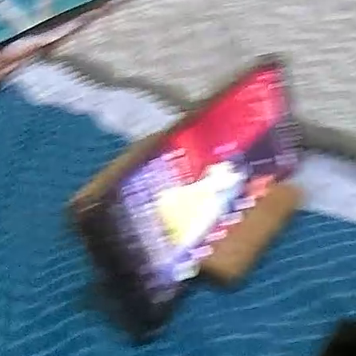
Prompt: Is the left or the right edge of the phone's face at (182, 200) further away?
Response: right

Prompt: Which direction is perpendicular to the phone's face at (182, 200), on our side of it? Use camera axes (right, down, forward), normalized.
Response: (0.70, 0.06, -0.71)

